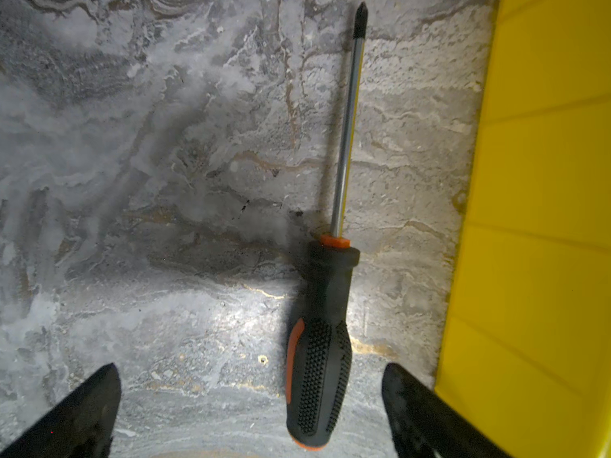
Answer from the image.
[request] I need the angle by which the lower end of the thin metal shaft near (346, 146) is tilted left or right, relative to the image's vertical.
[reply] 7 deg left.
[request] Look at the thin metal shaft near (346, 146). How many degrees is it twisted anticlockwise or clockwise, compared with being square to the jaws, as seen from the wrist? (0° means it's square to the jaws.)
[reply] 6 deg clockwise.
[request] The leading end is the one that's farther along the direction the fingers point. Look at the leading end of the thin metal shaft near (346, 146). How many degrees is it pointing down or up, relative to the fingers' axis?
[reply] 70 deg up.
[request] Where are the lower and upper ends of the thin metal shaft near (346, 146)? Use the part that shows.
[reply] (335, 236) and (359, 37)
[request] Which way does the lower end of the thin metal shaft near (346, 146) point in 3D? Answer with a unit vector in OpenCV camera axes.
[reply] x=-0.11, y=0.99, z=0.08
